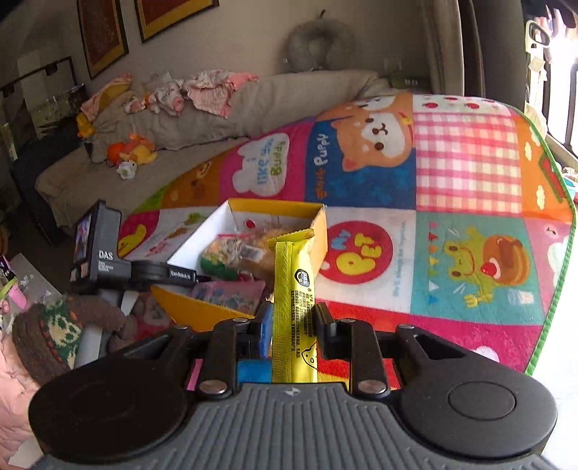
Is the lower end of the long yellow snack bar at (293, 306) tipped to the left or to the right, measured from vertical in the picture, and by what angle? 0°
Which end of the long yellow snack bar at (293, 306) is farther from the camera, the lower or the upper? Upper
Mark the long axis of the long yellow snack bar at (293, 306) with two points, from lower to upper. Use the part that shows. (293, 382) and (293, 228)
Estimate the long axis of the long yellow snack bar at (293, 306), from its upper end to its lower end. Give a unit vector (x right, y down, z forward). (-0.01, 0.91, -0.42)
